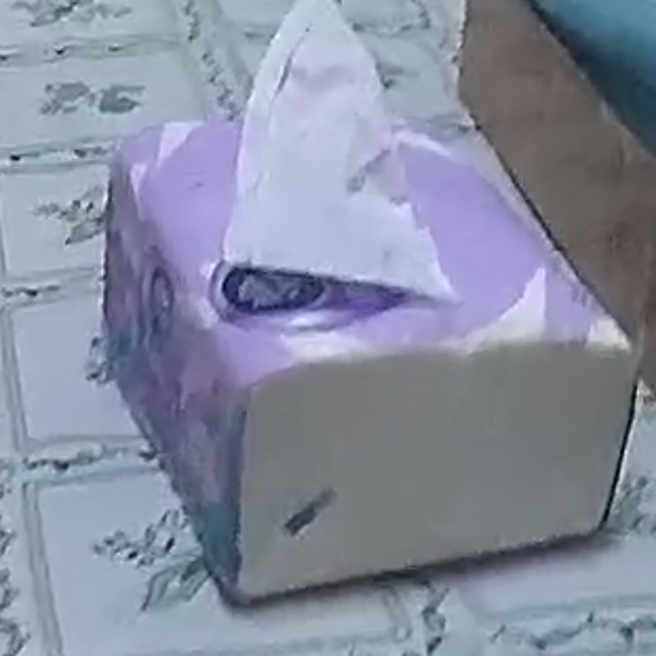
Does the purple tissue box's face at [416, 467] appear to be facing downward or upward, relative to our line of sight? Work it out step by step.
Normal (right, down, forward): [0.31, 0.48, -0.82]
Result: Down.
